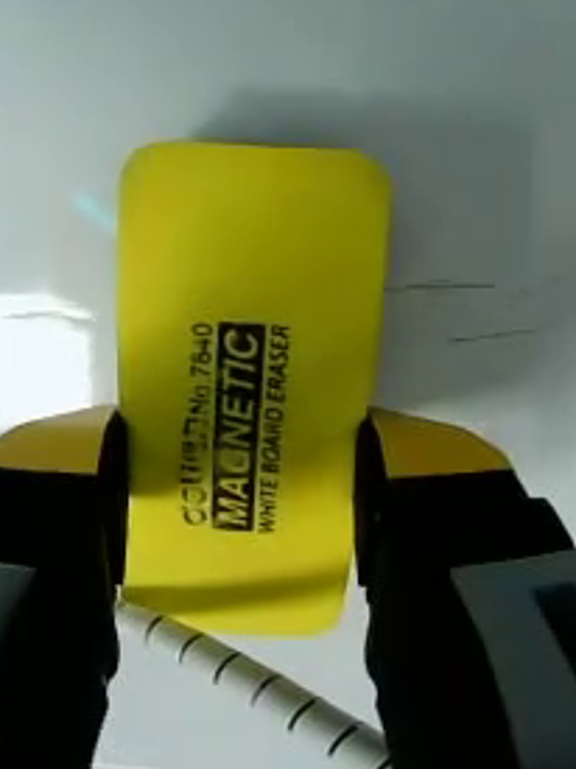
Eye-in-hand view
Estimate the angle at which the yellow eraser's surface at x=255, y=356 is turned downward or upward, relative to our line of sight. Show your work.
Normal (right, down, forward): [0.05, 0.29, -0.96]
Result: 14° down
